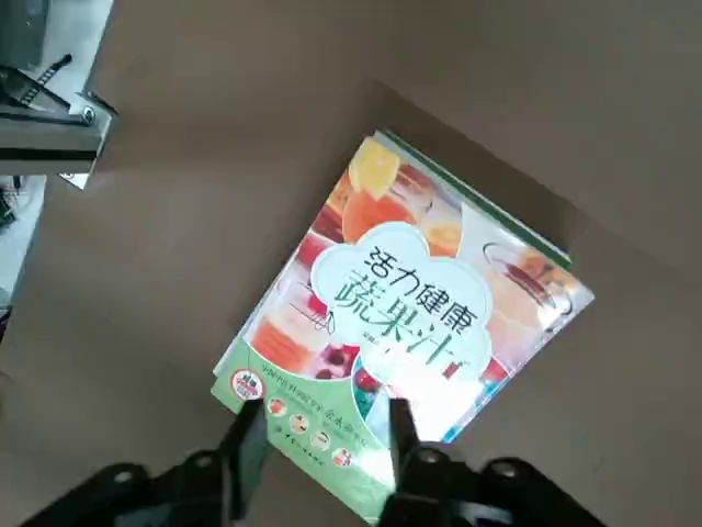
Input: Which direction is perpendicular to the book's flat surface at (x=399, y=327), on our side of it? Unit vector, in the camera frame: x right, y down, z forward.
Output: [-0.25, 0.25, -0.93]
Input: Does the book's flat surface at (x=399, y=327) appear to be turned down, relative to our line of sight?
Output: yes
